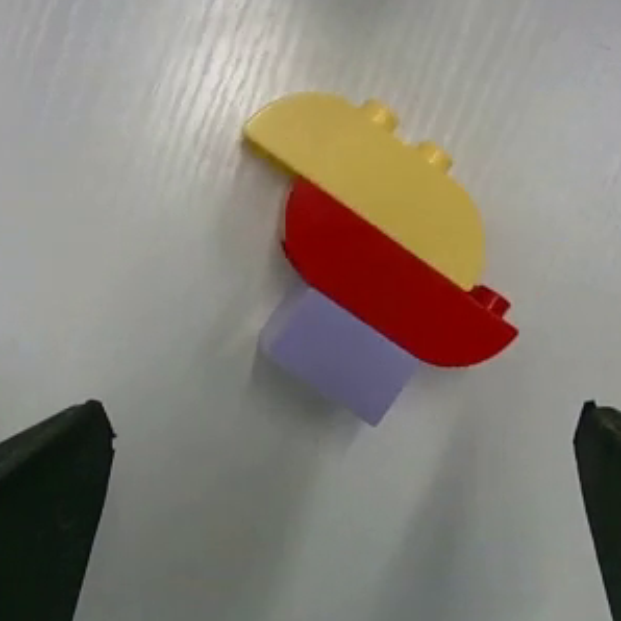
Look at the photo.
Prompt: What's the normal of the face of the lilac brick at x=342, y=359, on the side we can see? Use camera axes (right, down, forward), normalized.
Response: [0.11, 0.11, -0.99]

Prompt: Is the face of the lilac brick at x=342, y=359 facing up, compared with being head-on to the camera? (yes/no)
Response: no

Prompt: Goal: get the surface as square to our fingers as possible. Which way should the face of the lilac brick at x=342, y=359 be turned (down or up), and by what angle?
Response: turn it 42° down

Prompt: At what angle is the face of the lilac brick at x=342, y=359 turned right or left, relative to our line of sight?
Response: 9° right

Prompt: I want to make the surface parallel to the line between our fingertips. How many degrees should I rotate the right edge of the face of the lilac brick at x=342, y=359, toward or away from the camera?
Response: turn it 11° toward the camera

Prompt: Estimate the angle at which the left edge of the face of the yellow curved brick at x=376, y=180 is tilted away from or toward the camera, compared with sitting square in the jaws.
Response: 10° toward the camera

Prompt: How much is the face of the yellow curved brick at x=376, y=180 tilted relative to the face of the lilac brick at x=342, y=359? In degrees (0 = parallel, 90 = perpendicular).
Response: 0°

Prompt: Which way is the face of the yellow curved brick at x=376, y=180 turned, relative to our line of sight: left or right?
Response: right

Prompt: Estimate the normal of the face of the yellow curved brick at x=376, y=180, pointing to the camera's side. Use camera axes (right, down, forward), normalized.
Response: [0.11, 0.11, -0.99]

